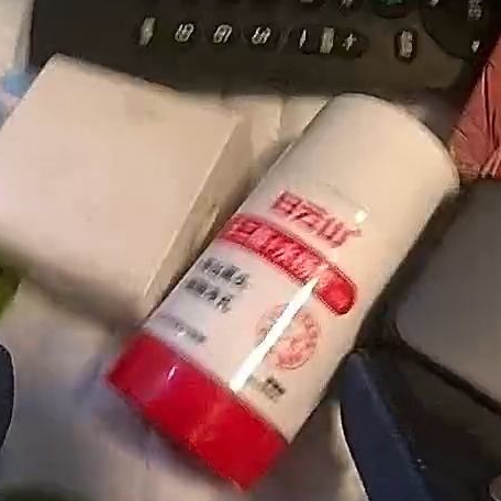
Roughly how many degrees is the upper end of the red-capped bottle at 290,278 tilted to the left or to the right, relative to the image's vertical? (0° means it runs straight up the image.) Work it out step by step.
Ends: upper 404,103; lower 169,446
Result: Right by 34°
